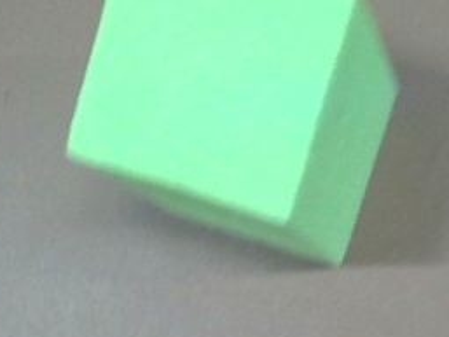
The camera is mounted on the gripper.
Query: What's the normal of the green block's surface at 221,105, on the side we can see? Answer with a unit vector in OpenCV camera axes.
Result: x=-0.37, y=-0.20, z=-0.91
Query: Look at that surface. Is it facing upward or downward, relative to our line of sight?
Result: Upward.
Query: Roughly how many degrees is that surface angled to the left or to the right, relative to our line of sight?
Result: 23 degrees to the left.
